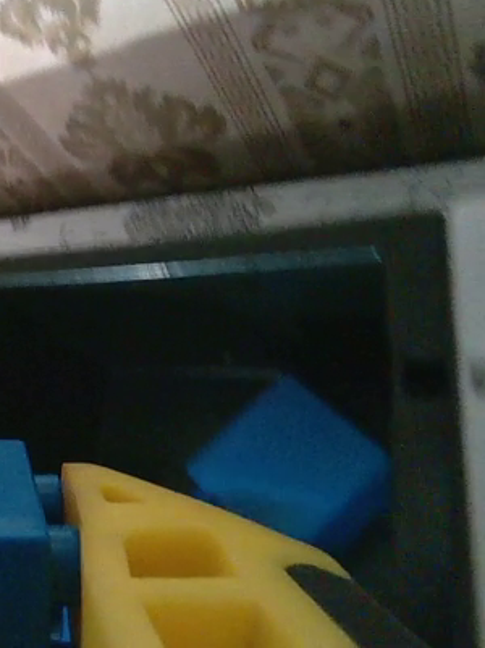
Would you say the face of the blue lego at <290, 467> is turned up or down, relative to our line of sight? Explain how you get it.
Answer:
Normal (right, down, forward): x=-0.29, y=-0.34, z=-0.89
Result: Up
